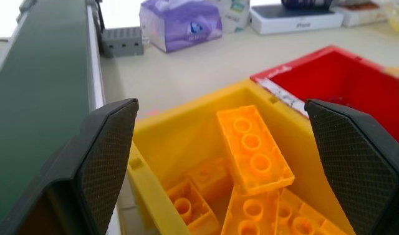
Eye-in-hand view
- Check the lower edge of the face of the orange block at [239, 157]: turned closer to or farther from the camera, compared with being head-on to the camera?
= Closer.
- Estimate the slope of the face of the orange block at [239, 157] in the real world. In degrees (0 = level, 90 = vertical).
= 6 degrees.
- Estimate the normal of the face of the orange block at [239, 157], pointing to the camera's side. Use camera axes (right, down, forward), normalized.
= x=-0.02, y=-0.68, z=-0.73
